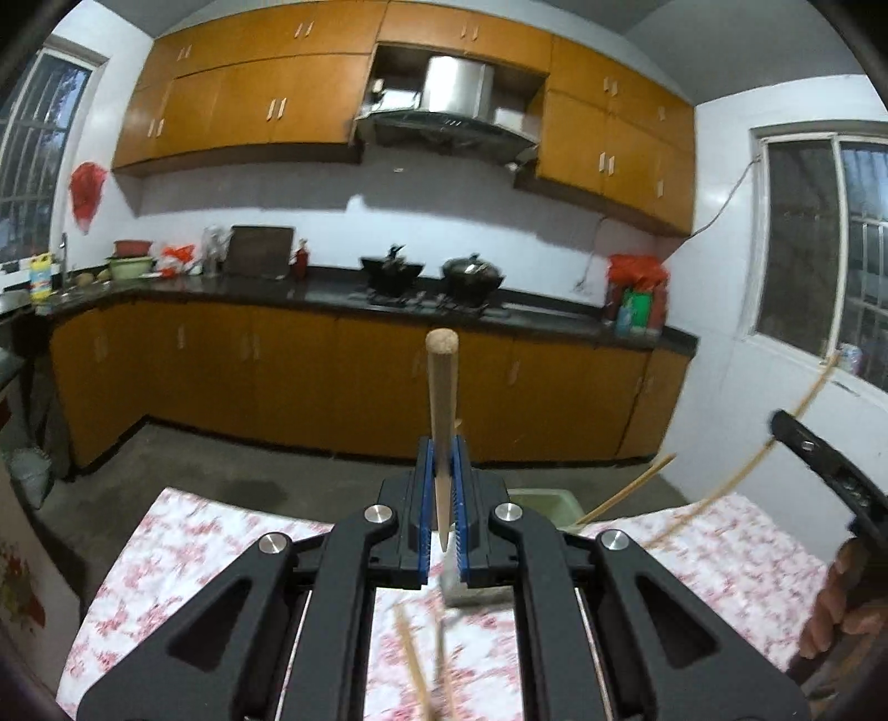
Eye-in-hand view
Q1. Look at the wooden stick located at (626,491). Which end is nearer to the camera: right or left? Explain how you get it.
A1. Ends: right (675,452); left (574,527)
Axis, left to right (right, down, forward): [0.39, -0.71, -0.59]
Result: Right

